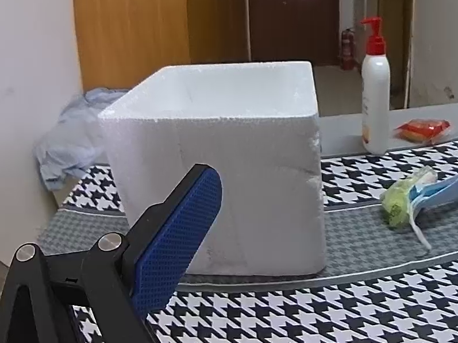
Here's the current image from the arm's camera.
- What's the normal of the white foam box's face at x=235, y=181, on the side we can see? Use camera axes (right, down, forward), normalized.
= (-0.16, 0.51, -0.85)
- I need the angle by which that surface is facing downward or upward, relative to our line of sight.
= 32° downward
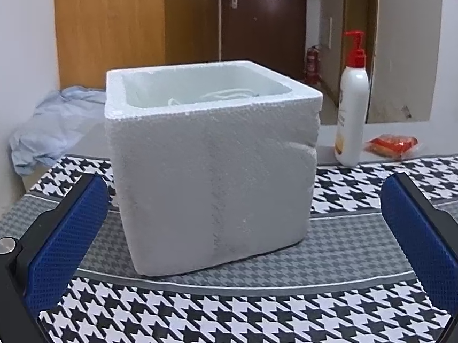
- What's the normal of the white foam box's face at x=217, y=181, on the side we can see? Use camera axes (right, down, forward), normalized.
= (0.34, 0.46, -0.82)
